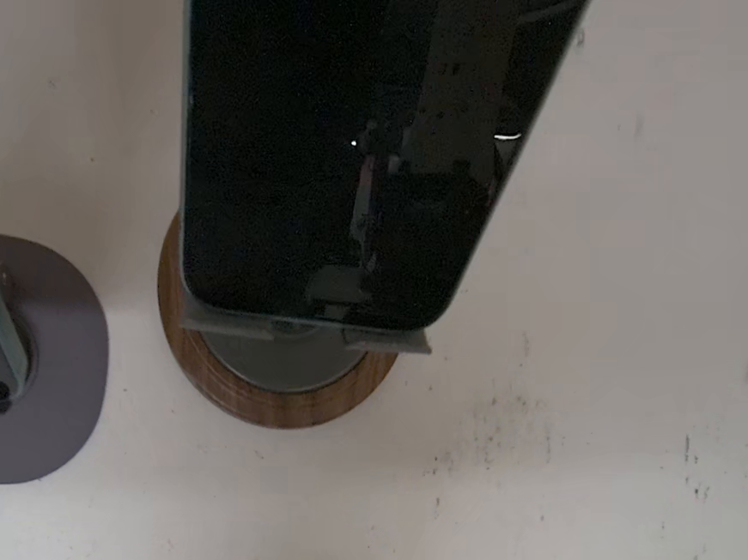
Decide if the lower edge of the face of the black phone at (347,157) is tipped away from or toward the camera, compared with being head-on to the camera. Away
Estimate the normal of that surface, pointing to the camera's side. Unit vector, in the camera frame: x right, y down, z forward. x=0.14, y=0.56, z=-0.82
